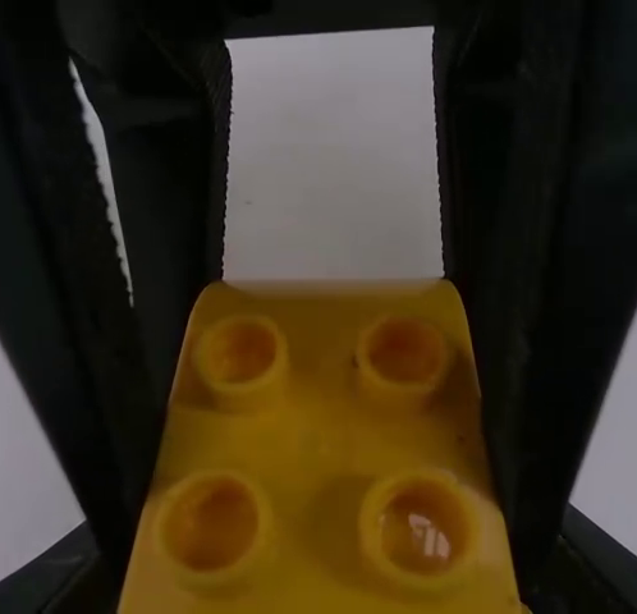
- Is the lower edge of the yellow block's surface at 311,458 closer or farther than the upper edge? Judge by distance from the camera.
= Closer
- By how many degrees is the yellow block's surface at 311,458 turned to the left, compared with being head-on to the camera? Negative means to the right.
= 3
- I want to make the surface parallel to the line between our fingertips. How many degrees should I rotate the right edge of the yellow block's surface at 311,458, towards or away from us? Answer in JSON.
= {"turn": "away", "degrees": 1}
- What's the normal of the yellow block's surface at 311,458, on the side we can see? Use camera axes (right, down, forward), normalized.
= (-0.04, -0.52, -0.86)
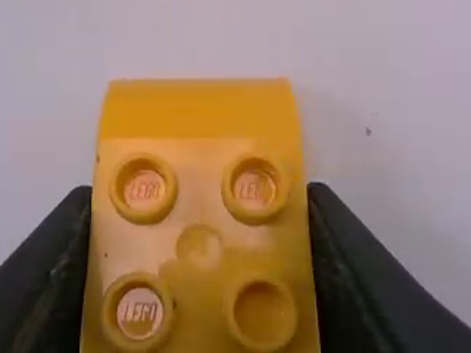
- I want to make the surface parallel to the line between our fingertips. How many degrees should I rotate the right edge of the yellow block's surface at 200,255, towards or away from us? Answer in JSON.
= {"turn": "away", "degrees": 1}
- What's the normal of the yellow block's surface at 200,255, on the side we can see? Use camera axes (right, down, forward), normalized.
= (0.03, -0.12, -0.99)
